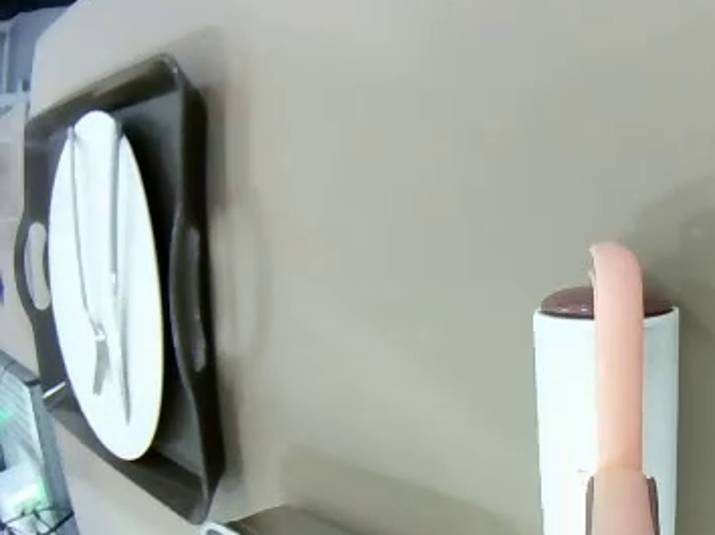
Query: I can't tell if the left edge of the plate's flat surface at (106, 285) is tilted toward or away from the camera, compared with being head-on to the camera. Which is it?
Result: away
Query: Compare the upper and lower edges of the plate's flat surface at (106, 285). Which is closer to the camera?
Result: upper
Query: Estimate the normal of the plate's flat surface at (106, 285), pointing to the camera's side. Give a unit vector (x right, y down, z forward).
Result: (-0.77, 0.15, -0.62)
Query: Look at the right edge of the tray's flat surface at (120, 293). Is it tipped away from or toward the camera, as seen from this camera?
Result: toward
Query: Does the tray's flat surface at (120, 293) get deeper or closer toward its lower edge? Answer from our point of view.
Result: deeper
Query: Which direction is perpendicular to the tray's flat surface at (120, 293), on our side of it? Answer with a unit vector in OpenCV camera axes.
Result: (-0.77, 0.14, -0.62)
